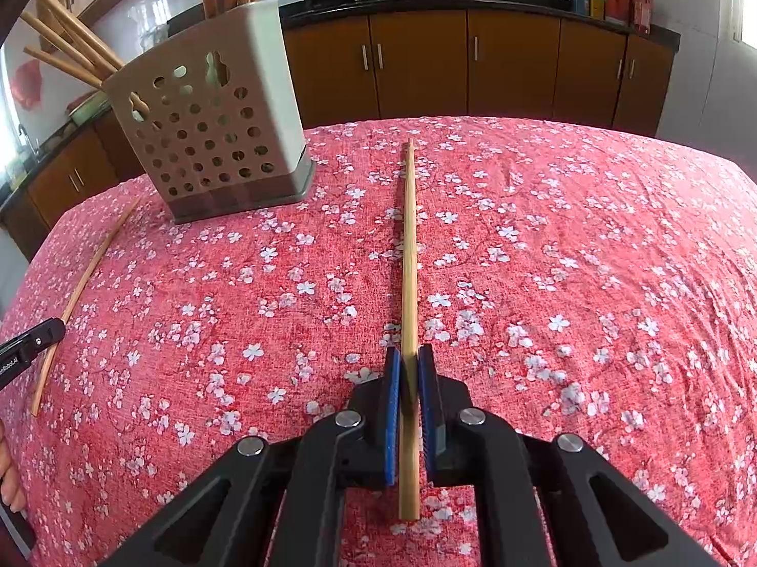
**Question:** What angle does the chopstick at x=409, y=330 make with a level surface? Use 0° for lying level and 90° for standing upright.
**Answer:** 0 degrees

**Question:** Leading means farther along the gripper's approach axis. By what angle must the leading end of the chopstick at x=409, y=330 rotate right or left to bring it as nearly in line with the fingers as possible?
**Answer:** 0 degrees

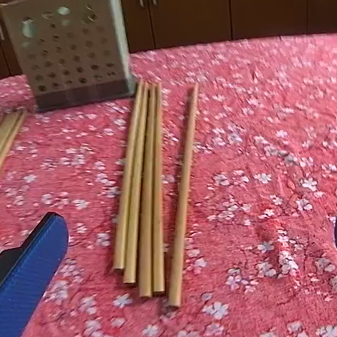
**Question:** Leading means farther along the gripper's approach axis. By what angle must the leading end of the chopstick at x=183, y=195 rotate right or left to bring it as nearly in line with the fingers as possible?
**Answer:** Turn it left by 2 degrees

